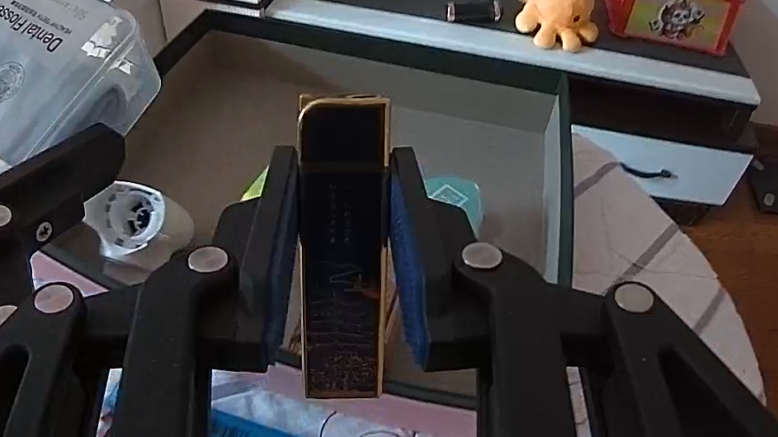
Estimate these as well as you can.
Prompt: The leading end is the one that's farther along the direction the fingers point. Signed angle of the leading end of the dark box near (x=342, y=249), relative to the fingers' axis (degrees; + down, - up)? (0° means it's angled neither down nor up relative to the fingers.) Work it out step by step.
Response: Ends: upper (x=348, y=96); lower (x=334, y=399)
Axis, lower to upper (right, down, forward): x=0.05, y=-0.95, z=-0.32
Fingers: x=-0.09, y=-0.58, z=0.81
Result: -74

